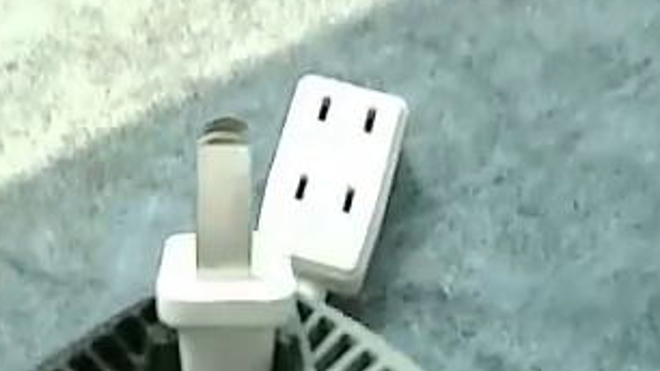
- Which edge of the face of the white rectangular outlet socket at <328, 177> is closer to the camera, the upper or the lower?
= lower
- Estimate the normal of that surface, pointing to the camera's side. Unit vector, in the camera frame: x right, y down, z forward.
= (-0.06, -0.34, -0.94)
